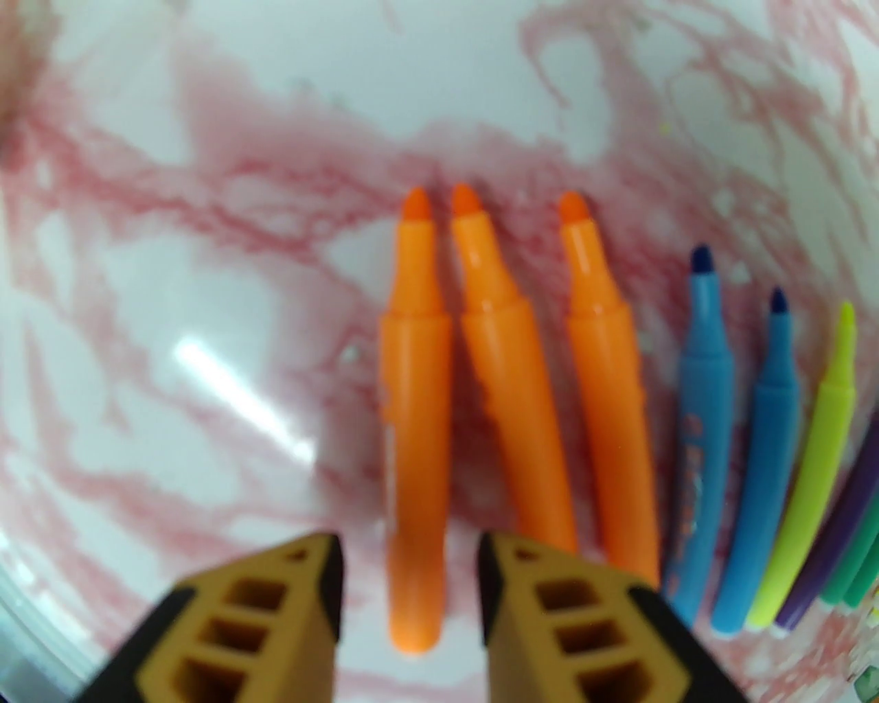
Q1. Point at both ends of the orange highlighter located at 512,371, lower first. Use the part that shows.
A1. 556,557 and 456,185

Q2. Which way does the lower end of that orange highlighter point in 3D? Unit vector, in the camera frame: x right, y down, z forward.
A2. (0.28, 0.96, 0.08)

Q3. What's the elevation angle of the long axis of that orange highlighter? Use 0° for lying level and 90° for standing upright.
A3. 5 degrees

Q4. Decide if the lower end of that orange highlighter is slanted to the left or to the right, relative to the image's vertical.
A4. right

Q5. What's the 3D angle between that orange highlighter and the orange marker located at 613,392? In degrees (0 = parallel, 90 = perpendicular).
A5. 4 degrees

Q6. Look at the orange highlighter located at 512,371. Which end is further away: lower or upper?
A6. lower

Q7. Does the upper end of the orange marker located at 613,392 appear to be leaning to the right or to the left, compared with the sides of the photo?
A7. left

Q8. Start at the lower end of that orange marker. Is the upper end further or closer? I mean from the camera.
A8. closer

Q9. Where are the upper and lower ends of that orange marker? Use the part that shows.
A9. 567,192 and 630,590

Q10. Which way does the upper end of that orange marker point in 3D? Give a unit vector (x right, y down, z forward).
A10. (-0.26, -0.96, -0.15)

